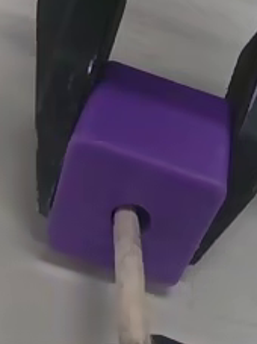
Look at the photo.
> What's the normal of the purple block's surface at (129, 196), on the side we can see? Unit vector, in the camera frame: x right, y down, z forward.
[-0.16, 0.53, -0.84]
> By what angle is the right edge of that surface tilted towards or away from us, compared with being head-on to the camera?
Towards by 11°
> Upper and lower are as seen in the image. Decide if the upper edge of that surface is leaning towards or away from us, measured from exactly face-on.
Towards
